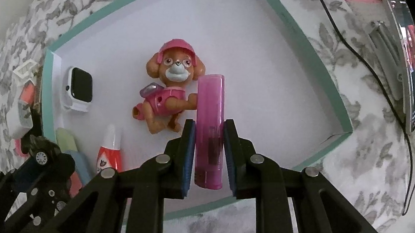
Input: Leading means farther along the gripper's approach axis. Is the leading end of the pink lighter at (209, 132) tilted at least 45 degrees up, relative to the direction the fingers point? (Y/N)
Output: Y
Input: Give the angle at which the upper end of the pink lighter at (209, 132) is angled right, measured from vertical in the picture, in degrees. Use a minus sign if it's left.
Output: 2
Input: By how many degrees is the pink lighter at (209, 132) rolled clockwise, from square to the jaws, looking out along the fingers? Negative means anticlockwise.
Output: 2
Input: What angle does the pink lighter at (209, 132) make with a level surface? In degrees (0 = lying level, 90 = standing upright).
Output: 6 degrees
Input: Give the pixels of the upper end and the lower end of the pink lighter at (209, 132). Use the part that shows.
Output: (211, 74) and (207, 189)
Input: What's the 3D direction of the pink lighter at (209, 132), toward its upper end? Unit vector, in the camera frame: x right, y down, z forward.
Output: x=0.04, y=-1.00, z=0.03
